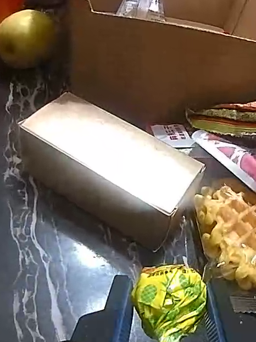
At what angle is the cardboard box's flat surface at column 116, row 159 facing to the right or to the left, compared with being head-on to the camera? 11 degrees to the right.
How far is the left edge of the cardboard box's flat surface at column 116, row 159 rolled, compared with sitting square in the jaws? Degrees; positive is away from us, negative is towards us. -14
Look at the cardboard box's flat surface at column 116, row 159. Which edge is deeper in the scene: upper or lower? The upper edge.
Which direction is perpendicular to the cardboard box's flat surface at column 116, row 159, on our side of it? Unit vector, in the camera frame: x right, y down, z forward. x=0.17, y=-0.66, z=-0.74
